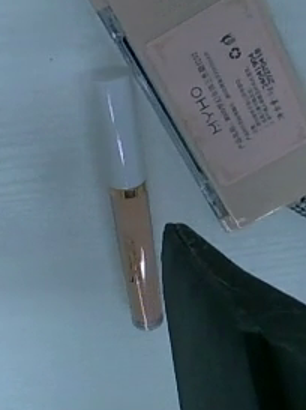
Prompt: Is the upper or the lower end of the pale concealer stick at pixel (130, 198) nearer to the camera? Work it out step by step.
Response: Ends: lower (147, 329); upper (112, 69)
Axis, upper to lower (right, down, forward): x=0.10, y=0.88, z=0.46
Result: the upper end

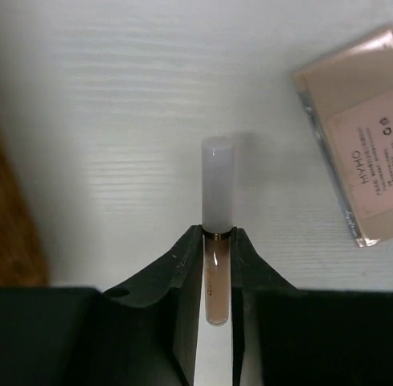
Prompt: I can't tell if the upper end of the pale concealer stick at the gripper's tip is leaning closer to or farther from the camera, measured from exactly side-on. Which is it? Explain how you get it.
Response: Ends: upper (220, 137); lower (216, 325)
Axis, lower to upper (right, down, forward): x=-0.01, y=-0.89, z=-0.45
Result: closer to the camera

